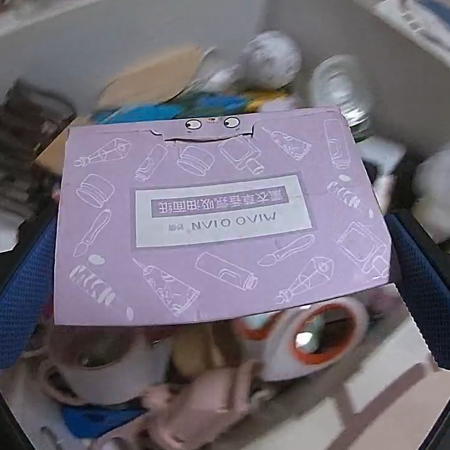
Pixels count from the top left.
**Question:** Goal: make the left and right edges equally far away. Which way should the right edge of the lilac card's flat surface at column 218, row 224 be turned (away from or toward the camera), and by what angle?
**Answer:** turn it toward the camera by 1°

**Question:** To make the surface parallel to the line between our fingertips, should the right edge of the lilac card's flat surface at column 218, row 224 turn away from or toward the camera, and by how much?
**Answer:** turn it toward the camera by 2°

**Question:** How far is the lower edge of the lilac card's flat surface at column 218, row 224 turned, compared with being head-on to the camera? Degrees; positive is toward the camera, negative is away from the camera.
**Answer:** 20

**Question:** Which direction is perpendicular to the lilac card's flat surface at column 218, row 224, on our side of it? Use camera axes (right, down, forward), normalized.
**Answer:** [0.03, -0.34, -0.94]

